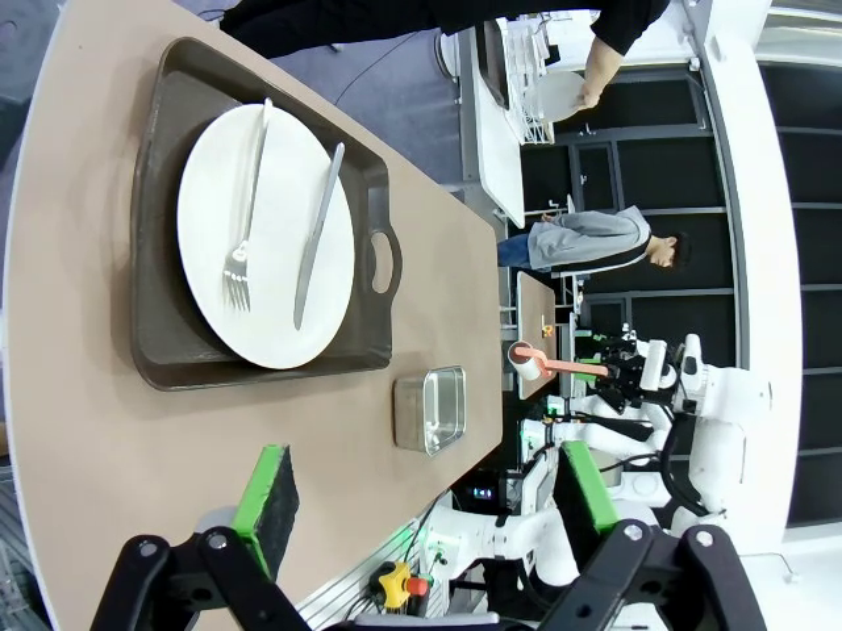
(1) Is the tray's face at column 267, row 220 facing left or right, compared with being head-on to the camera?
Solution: Right
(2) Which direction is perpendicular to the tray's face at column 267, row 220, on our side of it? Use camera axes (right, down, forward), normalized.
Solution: [0.93, -0.02, -0.36]
